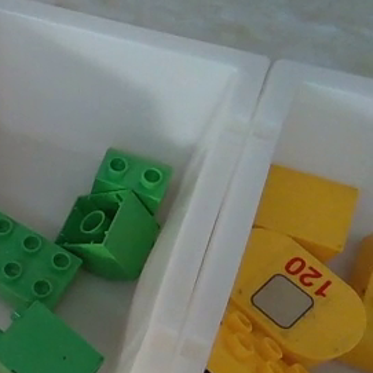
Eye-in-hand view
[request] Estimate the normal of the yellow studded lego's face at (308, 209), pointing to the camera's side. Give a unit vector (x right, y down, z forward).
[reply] x=0.27, y=-0.48, z=-0.83
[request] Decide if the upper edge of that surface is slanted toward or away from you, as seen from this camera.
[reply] Away
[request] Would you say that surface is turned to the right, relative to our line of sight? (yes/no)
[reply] Yes
